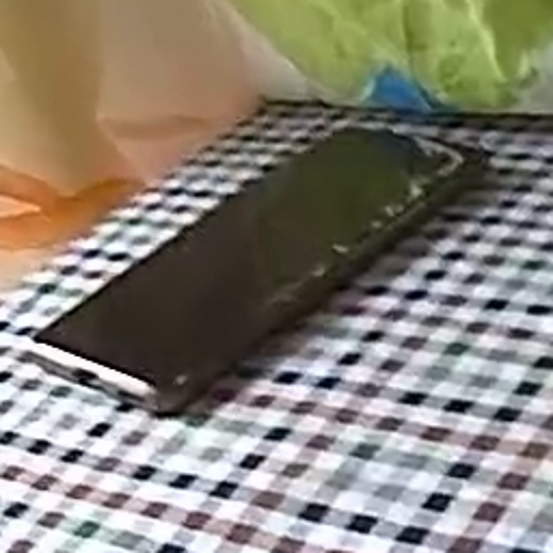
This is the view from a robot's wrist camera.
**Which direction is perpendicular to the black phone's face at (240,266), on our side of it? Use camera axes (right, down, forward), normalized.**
(-0.24, -0.86, -0.46)

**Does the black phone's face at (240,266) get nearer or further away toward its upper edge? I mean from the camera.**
further away

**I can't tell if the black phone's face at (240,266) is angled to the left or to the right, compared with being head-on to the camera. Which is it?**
left

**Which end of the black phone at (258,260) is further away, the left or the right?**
right

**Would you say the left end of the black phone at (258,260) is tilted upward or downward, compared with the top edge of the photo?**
down

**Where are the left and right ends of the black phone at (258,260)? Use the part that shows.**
(63,398) and (460,129)

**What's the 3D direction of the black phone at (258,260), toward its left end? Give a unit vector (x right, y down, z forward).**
(-0.72, 0.47, -0.51)

